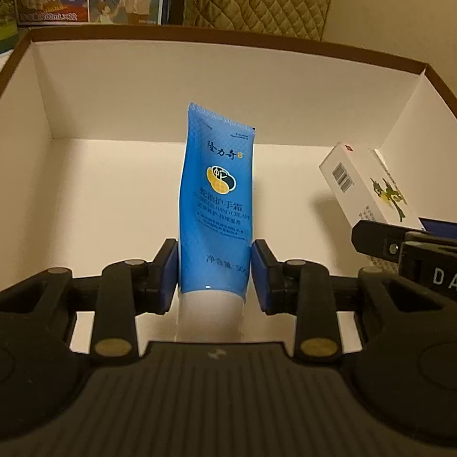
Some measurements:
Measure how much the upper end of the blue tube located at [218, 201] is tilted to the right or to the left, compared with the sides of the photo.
2 deg right
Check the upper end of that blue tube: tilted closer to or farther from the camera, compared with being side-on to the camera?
Farther
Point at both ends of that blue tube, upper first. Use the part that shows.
[221, 103] and [214, 299]
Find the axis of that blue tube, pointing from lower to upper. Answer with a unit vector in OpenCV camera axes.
x=0.01, y=-0.84, z=0.55
